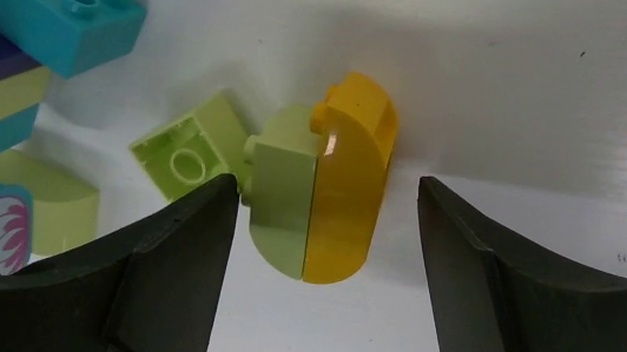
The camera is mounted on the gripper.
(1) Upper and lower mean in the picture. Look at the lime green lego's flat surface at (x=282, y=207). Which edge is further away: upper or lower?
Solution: The lower edge.
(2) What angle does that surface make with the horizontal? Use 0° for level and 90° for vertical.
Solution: 3°.
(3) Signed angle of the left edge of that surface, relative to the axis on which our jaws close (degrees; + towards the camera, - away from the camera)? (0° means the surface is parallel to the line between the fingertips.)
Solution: -15
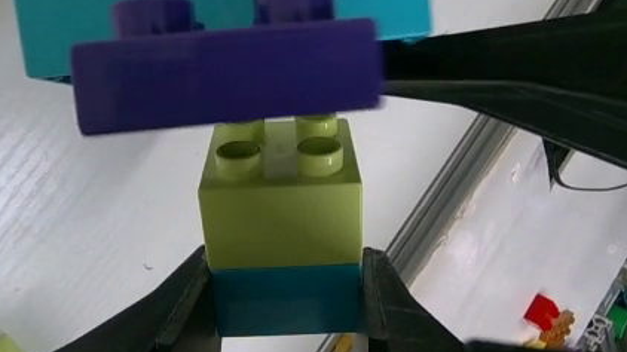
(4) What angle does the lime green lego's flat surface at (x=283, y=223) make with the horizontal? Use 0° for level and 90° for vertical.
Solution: 41°.
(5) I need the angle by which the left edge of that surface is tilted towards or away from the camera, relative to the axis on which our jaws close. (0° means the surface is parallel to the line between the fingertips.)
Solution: 1° towards the camera.
